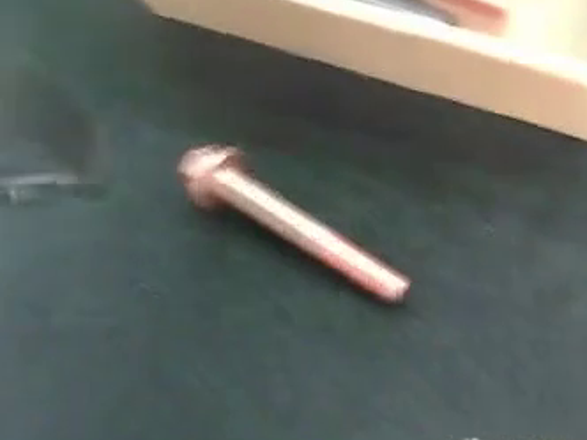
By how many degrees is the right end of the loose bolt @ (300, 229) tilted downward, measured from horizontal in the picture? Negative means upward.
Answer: 32
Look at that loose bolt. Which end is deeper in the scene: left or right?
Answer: Left.
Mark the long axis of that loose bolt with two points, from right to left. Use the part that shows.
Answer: (405, 295) and (182, 156)
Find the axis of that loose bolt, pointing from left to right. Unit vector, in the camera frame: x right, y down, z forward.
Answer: [0.79, 0.51, -0.34]
